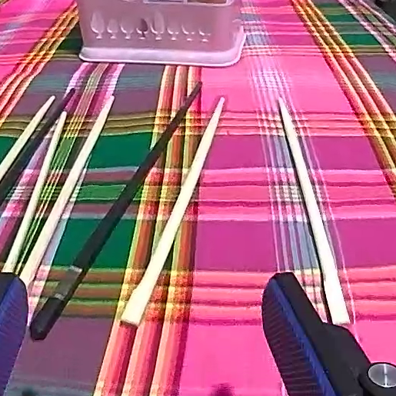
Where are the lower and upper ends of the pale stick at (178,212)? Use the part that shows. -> (130,325) and (223,97)
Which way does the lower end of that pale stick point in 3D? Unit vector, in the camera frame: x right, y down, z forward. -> [-0.24, 0.63, -0.74]
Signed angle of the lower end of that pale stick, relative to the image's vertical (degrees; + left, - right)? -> 22
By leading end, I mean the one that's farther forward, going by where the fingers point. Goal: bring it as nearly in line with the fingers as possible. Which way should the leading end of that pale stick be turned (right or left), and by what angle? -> turn it left by 20°
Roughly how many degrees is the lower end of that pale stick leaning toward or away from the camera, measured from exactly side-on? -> toward by 49°
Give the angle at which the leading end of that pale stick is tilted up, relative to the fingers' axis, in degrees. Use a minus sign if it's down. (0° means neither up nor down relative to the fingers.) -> 23
